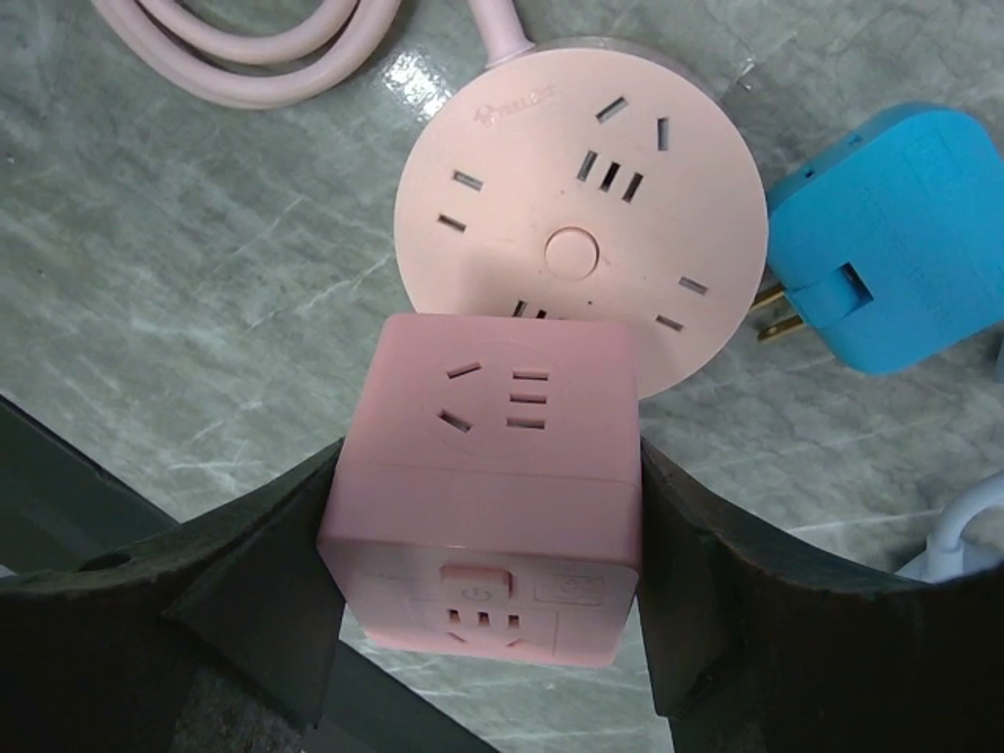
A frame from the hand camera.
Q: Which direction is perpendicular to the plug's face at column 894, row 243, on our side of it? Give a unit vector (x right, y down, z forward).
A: [-0.20, 0.52, -0.83]
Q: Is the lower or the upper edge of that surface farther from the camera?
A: The lower edge.
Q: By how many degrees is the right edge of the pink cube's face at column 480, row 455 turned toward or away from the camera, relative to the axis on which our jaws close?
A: Toward the camera by 2°.
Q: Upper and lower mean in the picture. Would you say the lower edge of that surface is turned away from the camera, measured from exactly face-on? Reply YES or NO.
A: NO
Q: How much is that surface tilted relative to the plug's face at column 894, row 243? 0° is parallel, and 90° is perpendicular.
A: 72°.
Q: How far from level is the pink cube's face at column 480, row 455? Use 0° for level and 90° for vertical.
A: 72°.
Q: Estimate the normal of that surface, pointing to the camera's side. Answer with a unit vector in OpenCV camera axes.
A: [-0.05, -0.64, -0.76]
